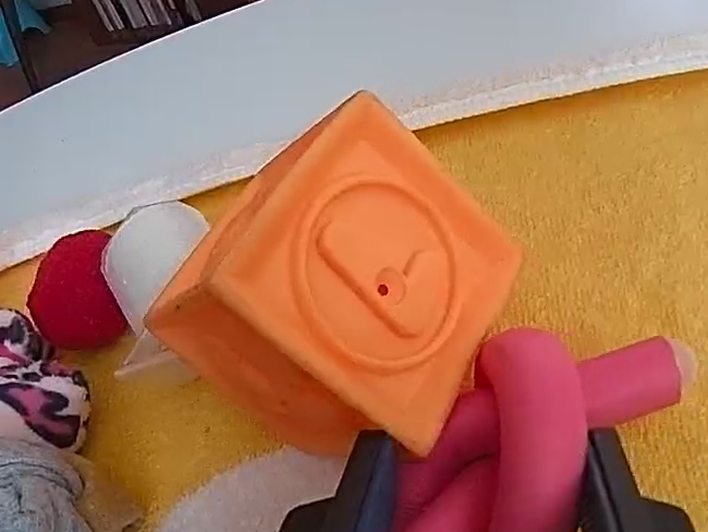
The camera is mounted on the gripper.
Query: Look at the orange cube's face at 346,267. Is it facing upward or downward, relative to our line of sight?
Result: Up
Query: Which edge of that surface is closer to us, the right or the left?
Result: Left
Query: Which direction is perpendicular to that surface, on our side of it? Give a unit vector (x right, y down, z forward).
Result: [0.47, -0.28, -0.84]
